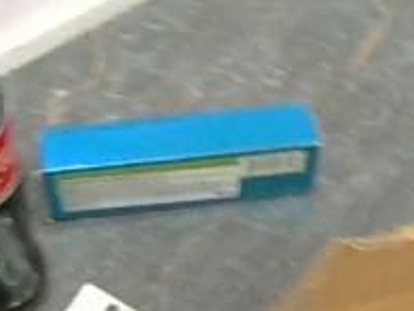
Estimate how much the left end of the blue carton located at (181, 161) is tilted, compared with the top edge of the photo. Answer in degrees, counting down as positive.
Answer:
6
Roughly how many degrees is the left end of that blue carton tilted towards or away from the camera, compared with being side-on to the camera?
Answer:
Towards by 7°.
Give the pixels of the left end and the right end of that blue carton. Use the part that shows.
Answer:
(40, 175) and (321, 146)
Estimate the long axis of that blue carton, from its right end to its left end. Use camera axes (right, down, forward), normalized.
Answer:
[-0.98, 0.10, -0.15]
